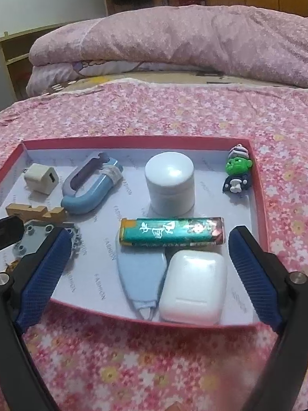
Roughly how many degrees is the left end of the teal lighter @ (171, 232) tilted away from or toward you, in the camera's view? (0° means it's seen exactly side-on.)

Away by 3 deg

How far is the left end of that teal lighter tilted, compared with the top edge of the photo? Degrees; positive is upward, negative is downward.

-1

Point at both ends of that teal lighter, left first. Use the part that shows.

(119, 232) and (223, 230)

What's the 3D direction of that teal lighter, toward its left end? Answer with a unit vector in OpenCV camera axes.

(-0.99, 0.02, 0.12)

